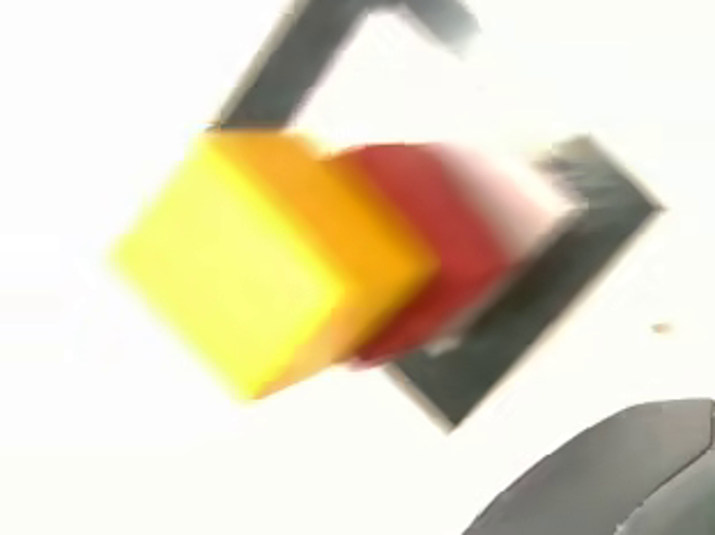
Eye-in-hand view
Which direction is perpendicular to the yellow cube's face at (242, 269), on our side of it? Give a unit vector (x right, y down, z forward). x=-0.46, y=0.15, z=-0.87
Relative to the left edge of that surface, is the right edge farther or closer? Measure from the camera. closer
